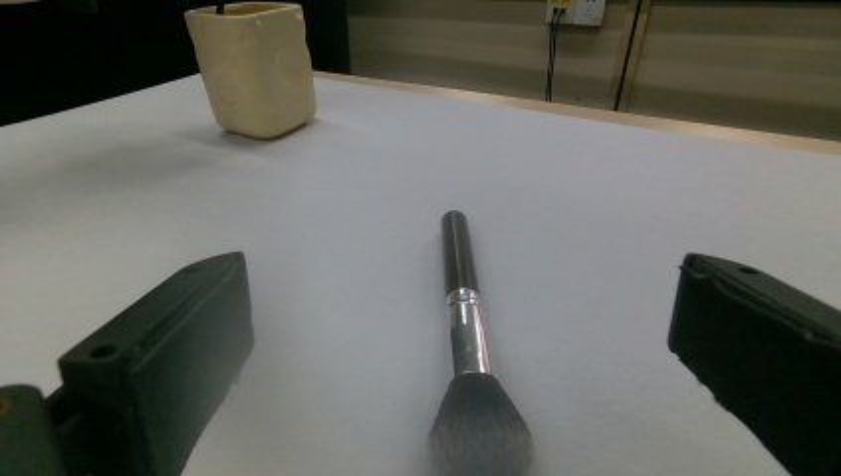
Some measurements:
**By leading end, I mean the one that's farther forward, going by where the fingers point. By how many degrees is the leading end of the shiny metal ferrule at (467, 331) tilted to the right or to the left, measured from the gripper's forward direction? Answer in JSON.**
{"direction": "left", "degrees": 1}

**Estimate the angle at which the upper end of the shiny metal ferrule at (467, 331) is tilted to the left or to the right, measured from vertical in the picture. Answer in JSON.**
{"direction": "left", "degrees": 8}

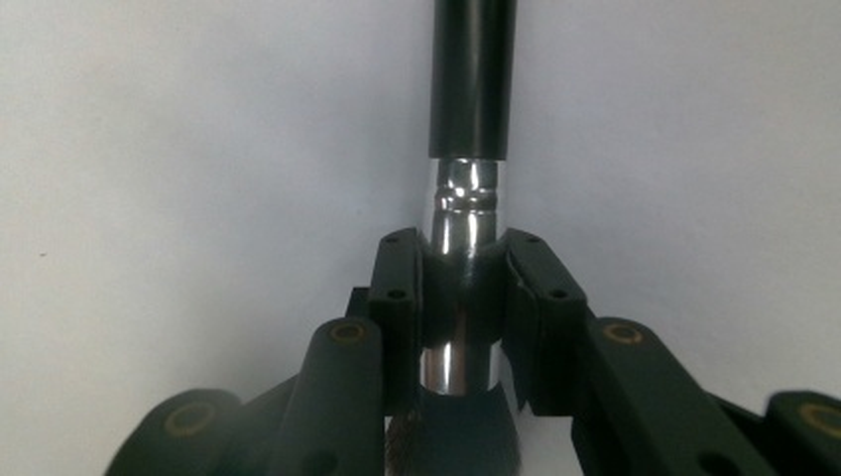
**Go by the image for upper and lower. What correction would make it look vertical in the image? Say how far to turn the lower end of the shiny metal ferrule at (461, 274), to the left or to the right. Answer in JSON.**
{"turn": "none", "degrees": 0}

